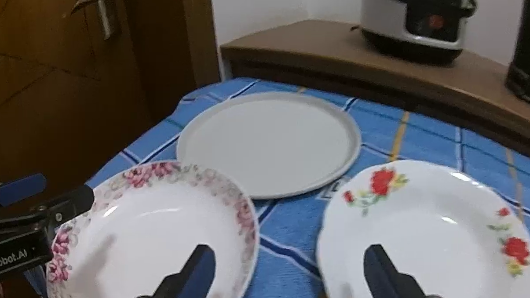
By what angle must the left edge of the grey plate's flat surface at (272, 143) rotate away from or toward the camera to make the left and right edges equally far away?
turn it toward the camera by 5 deg
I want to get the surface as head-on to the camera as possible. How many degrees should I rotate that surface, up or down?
turn it down by 55 deg
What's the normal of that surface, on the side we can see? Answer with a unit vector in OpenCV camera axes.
x=-0.07, y=-0.80, z=-0.59
